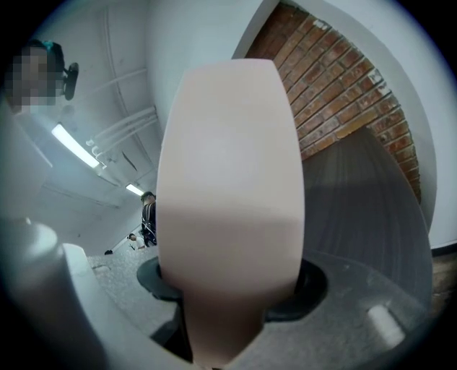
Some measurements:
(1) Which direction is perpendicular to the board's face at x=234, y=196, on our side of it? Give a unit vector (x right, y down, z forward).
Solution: x=-0.01, y=-0.09, z=-1.00
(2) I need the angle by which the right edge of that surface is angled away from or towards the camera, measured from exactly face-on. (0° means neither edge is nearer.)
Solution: away by 3 degrees
